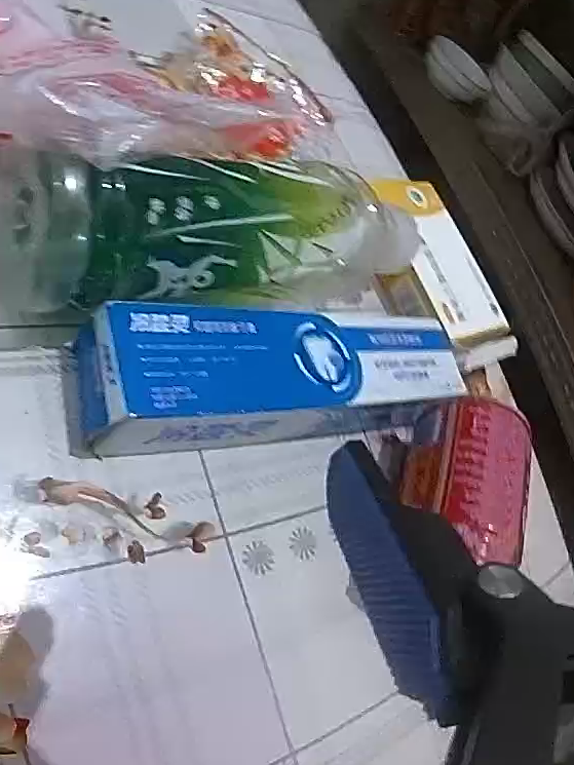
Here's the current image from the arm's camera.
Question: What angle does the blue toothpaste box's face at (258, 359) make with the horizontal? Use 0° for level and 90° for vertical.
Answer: 1°

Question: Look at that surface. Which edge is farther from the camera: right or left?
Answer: right

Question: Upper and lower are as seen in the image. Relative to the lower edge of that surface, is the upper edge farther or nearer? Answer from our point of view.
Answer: farther

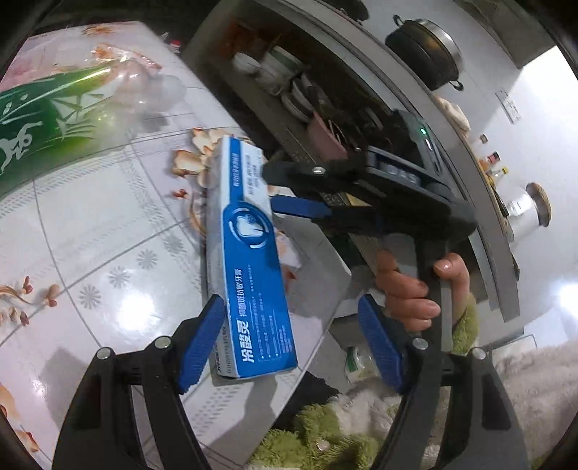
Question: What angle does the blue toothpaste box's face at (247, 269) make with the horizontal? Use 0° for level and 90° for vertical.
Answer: 1°

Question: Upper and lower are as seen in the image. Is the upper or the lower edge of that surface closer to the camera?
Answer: lower

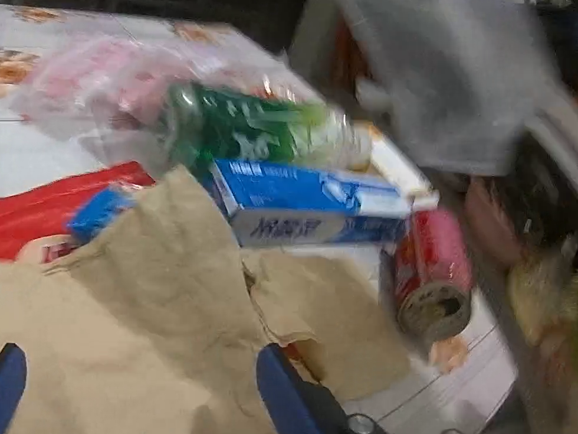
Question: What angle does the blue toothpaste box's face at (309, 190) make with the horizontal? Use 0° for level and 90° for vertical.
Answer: 2°

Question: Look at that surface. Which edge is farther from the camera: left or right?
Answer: right

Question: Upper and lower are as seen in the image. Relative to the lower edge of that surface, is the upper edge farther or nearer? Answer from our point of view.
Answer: farther

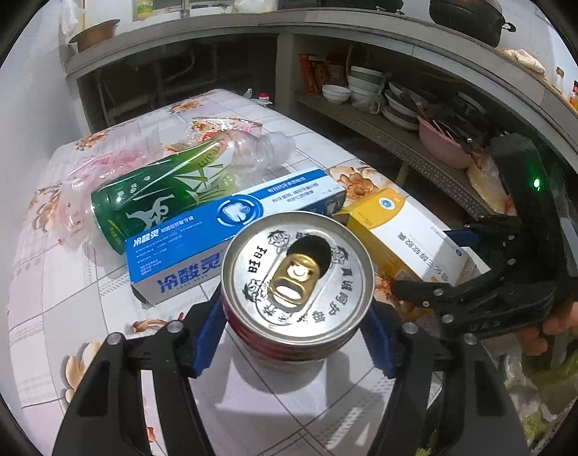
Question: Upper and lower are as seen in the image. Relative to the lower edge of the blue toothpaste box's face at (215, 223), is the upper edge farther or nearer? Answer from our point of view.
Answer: farther

